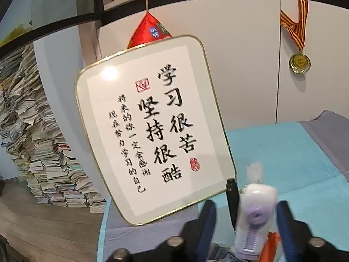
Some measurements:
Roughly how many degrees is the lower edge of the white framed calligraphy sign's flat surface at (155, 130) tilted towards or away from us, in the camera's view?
4 degrees away from us
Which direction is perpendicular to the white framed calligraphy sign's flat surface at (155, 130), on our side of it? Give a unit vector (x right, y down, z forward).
[0.08, 0.07, -0.99]
